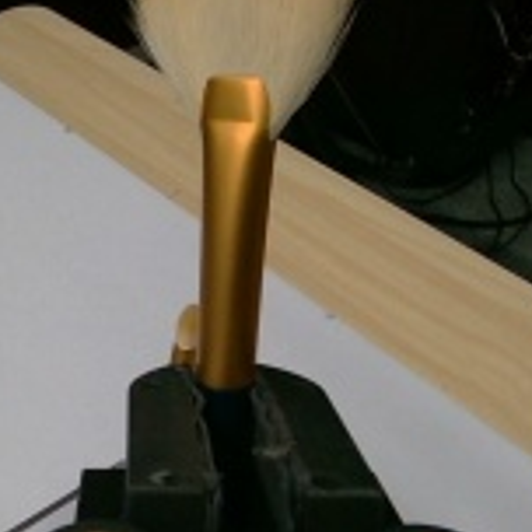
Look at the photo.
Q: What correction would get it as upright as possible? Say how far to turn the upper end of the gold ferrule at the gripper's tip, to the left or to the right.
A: Turn it left by 3°.
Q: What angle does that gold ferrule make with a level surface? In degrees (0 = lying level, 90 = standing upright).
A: 63°.
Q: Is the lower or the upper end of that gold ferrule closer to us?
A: Upper.
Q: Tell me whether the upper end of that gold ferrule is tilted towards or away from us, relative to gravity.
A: Away.
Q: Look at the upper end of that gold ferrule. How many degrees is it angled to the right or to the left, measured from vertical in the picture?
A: Right by 3°.
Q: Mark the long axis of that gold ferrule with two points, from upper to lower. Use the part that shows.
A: (242, 78) and (228, 390)
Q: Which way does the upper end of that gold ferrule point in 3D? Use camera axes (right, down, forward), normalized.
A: [0.05, -0.96, -0.28]
